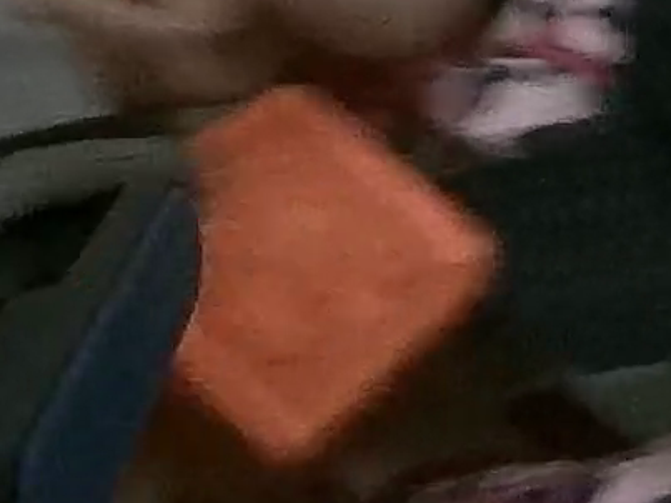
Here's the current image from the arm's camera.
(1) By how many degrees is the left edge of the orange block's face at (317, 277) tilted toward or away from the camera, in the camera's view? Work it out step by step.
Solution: Normal (right, down, forward): x=0.14, y=-0.49, z=-0.86
Result: 8 degrees toward.
